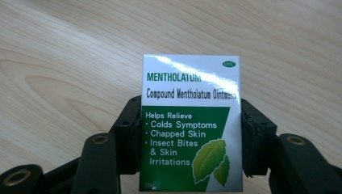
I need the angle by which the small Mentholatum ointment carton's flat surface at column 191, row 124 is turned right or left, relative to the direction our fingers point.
0°.

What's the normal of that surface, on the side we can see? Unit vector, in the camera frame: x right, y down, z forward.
[0.01, -0.13, -0.99]

